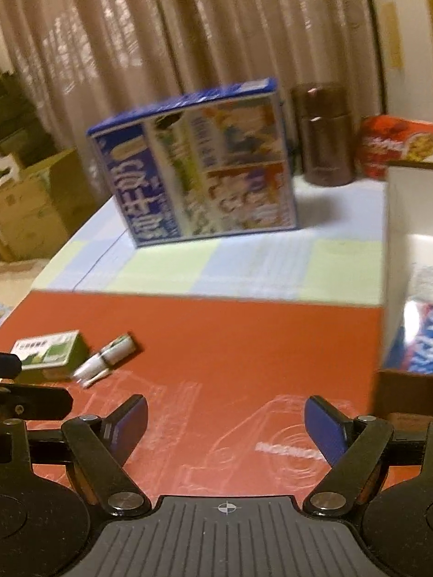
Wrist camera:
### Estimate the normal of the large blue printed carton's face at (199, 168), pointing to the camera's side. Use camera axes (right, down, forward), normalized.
[-0.15, 0.67, -0.72]

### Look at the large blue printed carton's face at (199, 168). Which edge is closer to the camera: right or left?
right

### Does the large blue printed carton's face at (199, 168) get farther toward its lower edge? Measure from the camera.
yes

